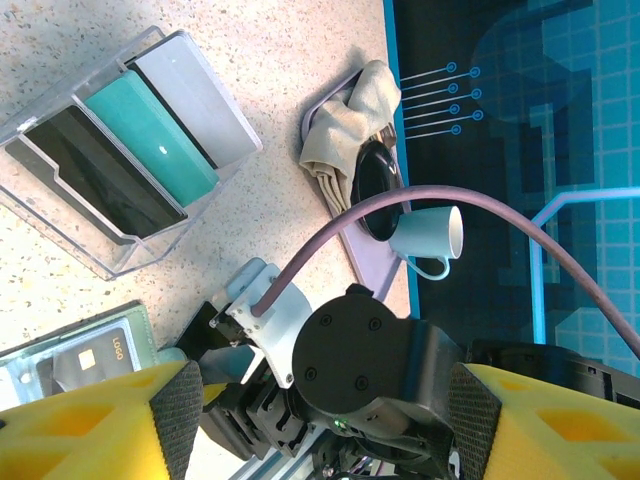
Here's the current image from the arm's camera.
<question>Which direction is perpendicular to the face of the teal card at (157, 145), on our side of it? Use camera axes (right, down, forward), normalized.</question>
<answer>x=0.35, y=0.50, z=-0.79</answer>
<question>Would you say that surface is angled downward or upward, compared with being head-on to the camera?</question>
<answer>Downward</answer>
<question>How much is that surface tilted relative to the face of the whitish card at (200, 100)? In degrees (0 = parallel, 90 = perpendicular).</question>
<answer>24°</answer>
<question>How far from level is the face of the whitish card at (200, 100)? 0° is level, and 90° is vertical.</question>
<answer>68°</answer>
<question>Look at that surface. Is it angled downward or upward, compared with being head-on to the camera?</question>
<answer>Downward</answer>
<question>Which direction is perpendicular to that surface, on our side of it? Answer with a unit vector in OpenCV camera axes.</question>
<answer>x=-0.01, y=0.70, z=-0.71</answer>
